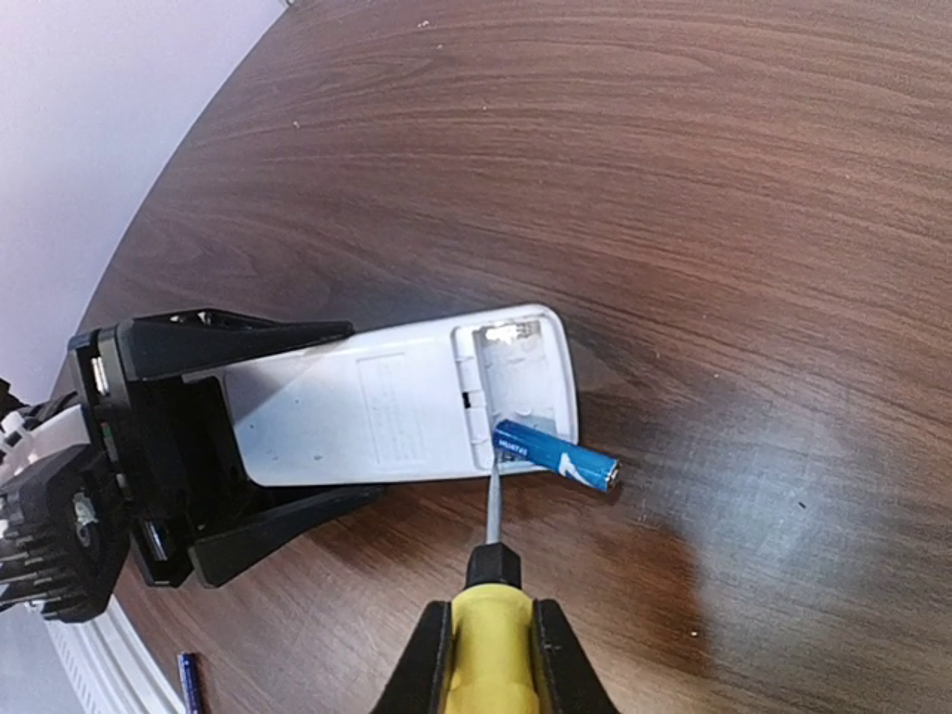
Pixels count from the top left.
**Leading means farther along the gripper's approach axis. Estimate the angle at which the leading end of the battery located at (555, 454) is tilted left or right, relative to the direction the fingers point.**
left by 54 degrees

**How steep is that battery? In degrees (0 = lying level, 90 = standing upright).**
1 degree

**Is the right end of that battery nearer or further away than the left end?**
nearer

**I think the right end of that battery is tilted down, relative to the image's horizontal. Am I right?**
yes

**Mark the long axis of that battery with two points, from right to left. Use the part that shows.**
(616, 478) and (494, 430)

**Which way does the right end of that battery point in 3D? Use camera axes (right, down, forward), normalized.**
(0.80, 0.26, -0.54)

